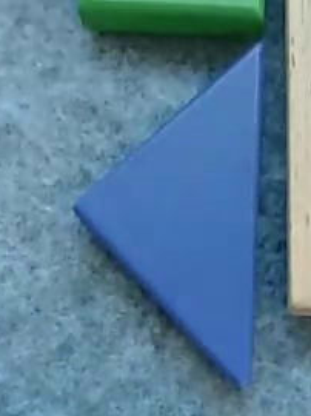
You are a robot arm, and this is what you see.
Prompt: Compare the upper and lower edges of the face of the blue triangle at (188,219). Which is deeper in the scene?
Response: the upper edge

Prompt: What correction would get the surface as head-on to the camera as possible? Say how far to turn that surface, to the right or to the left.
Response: turn it to the right by 4 deg

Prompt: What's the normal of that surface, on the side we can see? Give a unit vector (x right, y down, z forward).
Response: x=-0.11, y=-0.30, z=-0.95

